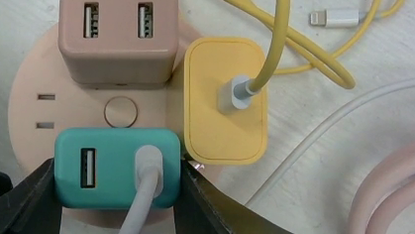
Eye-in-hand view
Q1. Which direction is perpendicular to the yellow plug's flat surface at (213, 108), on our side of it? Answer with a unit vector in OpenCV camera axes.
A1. x=0.16, y=-0.08, z=-0.98

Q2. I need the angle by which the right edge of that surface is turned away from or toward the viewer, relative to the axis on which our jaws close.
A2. 3° toward the viewer

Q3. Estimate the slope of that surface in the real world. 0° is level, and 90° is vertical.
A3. 5°

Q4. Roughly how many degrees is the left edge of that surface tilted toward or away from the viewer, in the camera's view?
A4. 10° toward the viewer

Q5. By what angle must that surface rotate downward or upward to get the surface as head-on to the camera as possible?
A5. turn it 6° downward

